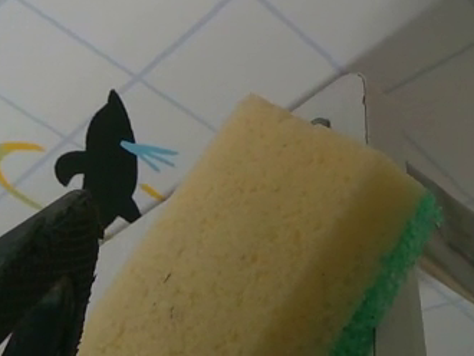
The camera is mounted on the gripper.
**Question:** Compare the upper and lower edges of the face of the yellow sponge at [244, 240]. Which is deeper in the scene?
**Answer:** the upper edge

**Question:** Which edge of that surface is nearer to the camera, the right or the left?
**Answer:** the right edge

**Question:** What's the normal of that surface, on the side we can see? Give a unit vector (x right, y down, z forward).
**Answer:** [-0.72, -0.44, -0.54]

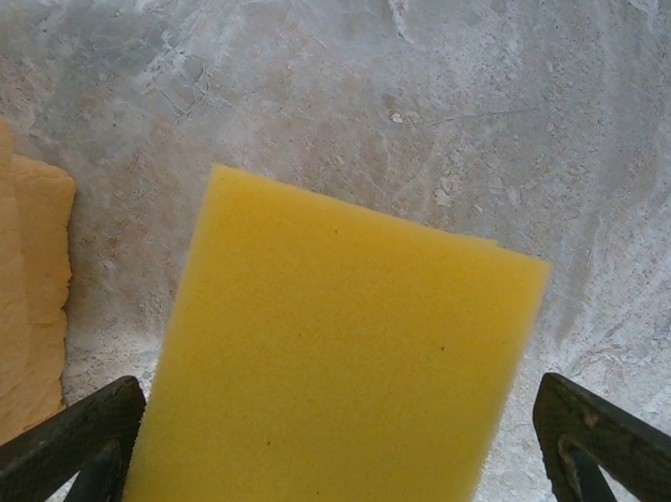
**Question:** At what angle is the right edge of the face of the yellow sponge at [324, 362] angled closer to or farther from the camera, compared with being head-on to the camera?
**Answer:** 0°

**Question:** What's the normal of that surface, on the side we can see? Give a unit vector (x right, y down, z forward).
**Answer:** [0.03, 0.00, -1.00]

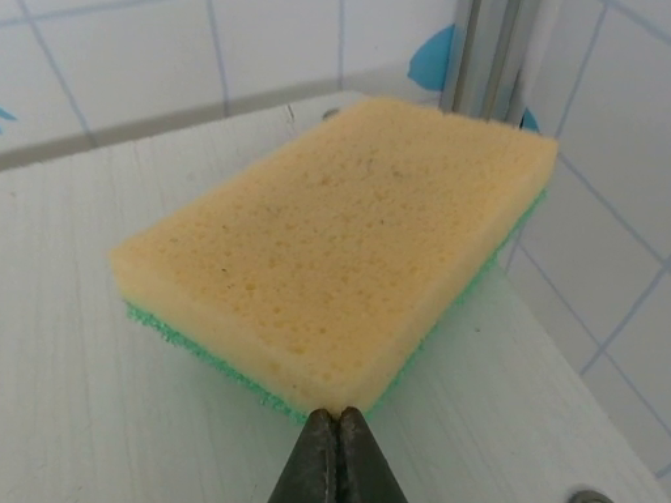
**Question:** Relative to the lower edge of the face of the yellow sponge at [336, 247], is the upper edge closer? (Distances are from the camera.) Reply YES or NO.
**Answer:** NO

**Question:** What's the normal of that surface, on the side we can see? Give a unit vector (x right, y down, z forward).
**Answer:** [-0.01, -0.73, -0.68]

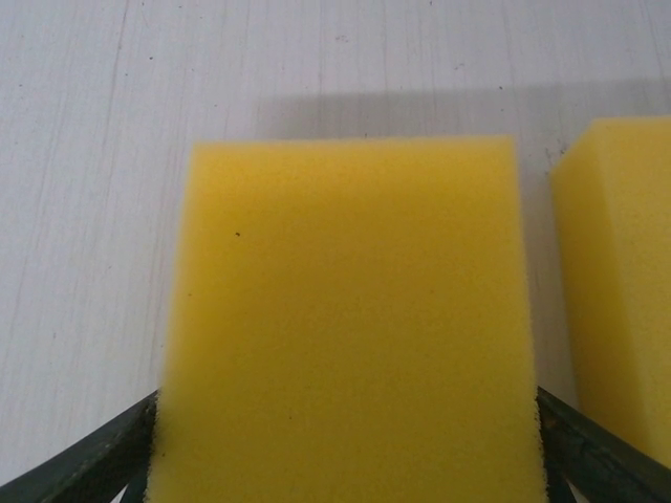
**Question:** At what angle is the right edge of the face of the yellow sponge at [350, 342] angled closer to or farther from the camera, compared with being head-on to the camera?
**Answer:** 1° closer to the camera

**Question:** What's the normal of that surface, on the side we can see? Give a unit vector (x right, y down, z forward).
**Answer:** [-0.05, -0.25, -0.97]

